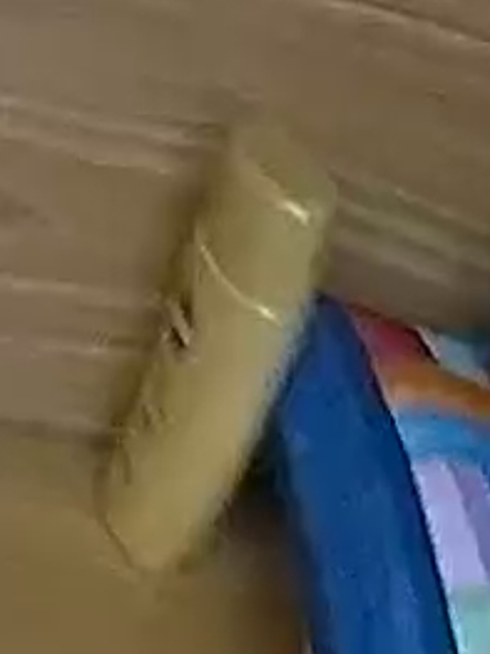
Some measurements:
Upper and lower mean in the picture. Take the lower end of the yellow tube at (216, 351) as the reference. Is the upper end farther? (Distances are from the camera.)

no

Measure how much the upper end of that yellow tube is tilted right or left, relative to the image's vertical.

right by 19°

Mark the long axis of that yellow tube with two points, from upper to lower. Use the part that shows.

(286, 131) and (133, 566)

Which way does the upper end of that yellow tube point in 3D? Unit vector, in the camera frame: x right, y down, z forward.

(0.32, -0.83, -0.46)

